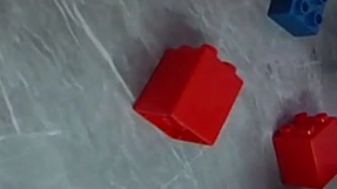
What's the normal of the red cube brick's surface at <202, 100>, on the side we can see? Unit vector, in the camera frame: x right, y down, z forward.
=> (0.60, 0.07, -0.80)
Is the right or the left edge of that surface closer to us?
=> left
